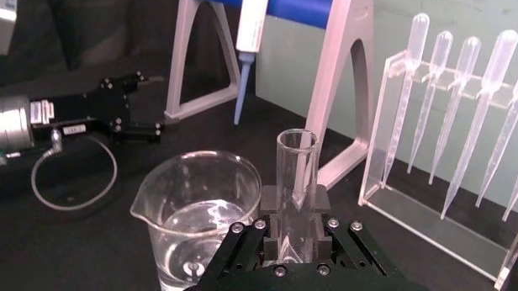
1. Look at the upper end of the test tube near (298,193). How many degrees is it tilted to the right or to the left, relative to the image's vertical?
To the right by 2 degrees.
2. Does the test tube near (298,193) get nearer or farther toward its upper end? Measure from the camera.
Nearer.
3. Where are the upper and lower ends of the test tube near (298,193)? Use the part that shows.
(300,129) and (295,264)
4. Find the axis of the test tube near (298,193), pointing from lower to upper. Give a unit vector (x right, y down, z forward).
(-0.01, -0.91, -0.41)
